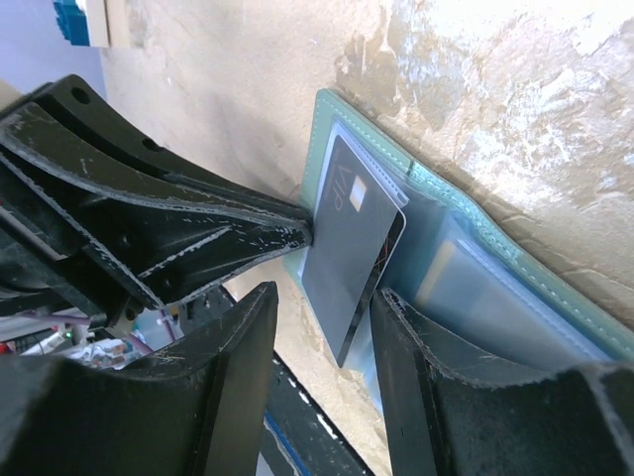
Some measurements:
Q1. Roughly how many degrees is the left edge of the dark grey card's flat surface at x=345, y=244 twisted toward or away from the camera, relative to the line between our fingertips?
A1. Away from the camera by 62°

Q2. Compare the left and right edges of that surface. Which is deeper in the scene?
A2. The left edge

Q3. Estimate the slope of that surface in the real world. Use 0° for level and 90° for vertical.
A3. 9°

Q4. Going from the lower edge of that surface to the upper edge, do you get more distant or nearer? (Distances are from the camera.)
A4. Nearer

